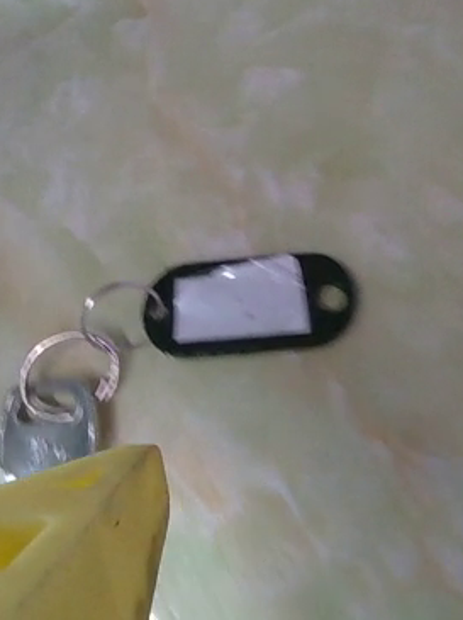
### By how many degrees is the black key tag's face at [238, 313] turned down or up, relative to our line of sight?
up by 8°

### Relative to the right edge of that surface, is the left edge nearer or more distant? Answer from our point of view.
more distant

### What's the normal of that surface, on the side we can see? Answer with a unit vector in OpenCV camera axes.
[-0.24, -0.14, -0.96]

